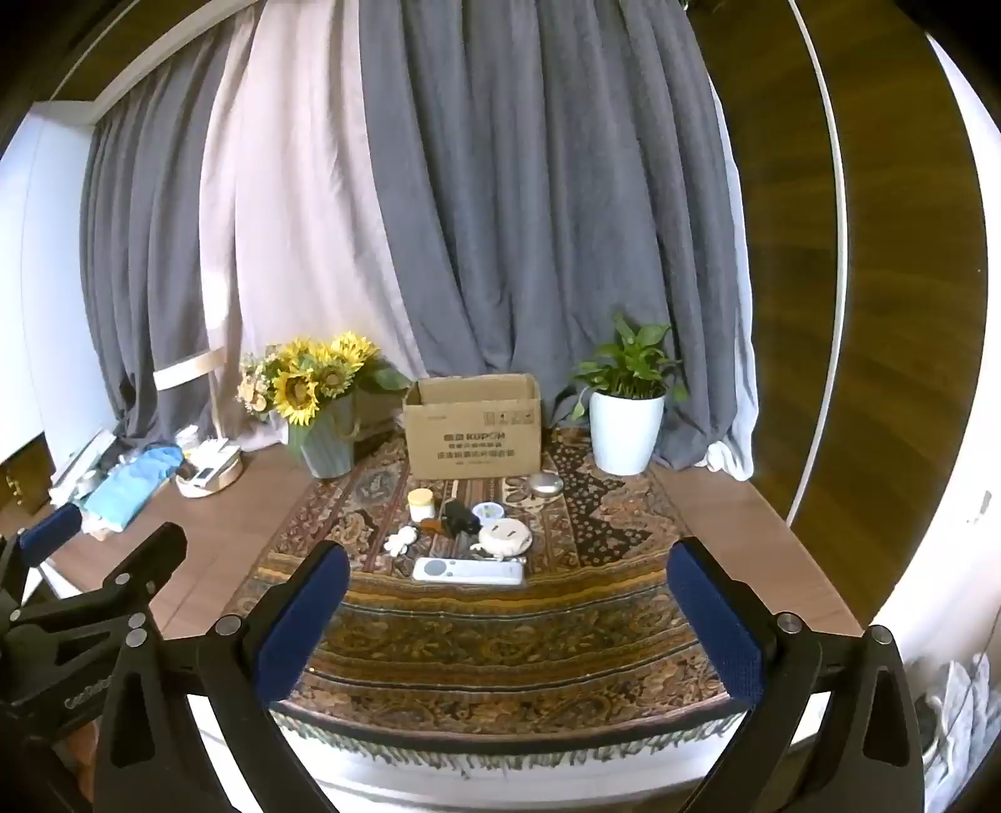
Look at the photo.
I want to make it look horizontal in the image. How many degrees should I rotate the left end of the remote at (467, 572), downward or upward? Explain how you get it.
Ends: left (411, 568); right (524, 574)
Result: turn it down by 3 degrees
